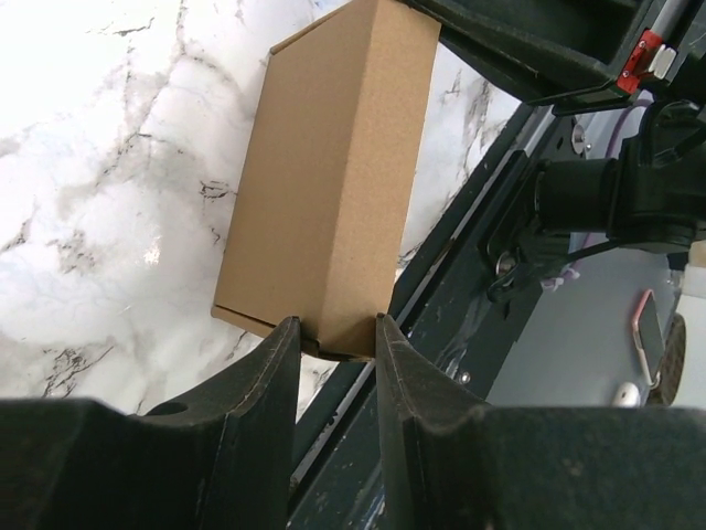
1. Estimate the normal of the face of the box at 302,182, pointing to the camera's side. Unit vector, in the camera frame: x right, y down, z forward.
[-0.76, -0.17, -0.63]
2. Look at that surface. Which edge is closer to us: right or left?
right
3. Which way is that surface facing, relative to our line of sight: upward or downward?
up
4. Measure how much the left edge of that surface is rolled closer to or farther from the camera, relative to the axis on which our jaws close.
farther by 49 deg
